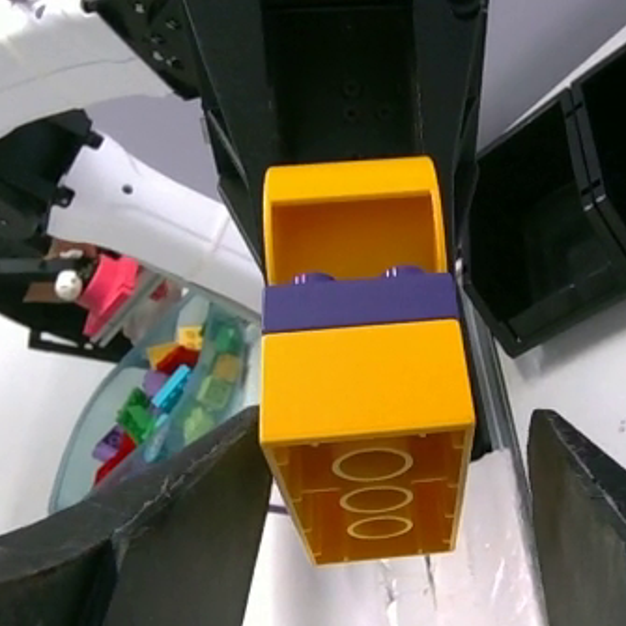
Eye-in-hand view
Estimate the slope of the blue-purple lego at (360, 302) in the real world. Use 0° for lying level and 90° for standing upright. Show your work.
Ends: right (457, 293); left (262, 312)
Axis, left to right (right, down, forward): x=0.99, y=-0.10, z=-0.03
Up: x=-0.78, y=-0.44, z=-0.44
Result: 46 degrees.

